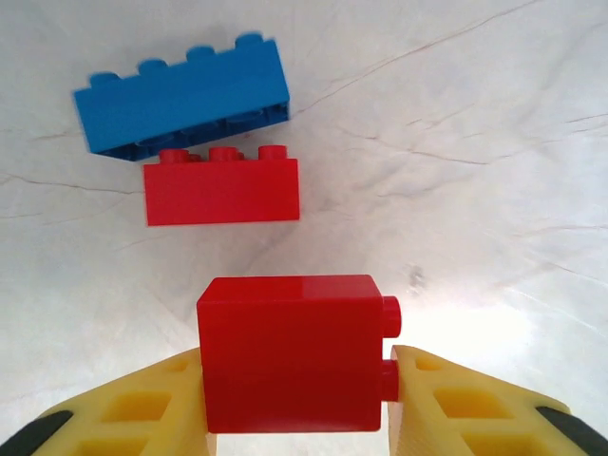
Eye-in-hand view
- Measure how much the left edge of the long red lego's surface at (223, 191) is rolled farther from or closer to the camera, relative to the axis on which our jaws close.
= 0°
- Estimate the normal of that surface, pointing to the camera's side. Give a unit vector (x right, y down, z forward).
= (0.02, 0.14, -0.99)
